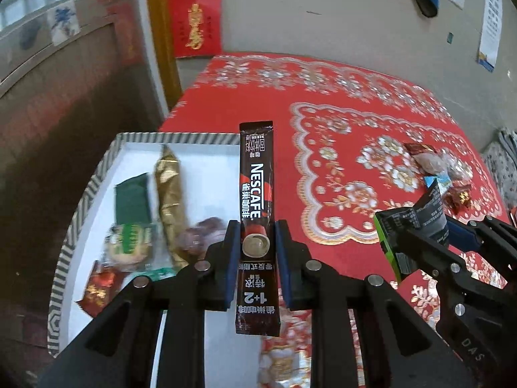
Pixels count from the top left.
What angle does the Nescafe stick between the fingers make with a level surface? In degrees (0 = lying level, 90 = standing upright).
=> 9°
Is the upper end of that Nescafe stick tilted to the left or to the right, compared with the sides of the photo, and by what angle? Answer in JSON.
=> {"direction": "left", "degrees": 1}
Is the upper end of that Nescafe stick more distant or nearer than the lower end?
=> more distant
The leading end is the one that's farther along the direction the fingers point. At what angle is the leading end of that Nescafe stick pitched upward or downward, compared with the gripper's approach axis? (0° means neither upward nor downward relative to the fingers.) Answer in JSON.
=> {"direction": "up", "degrees": 45}
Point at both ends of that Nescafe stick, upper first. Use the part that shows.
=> 255,120 and 258,337
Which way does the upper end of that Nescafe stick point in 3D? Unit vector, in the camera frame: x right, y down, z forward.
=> [-0.02, -0.91, 0.40]
